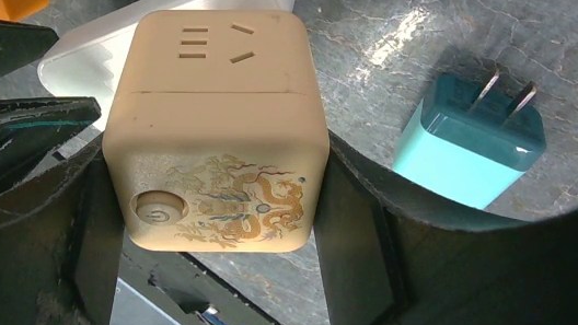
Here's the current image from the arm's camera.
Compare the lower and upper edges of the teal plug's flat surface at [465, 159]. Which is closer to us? The upper edge.
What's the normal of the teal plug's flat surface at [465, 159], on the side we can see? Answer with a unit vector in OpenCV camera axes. x=-0.32, y=0.69, z=-0.65
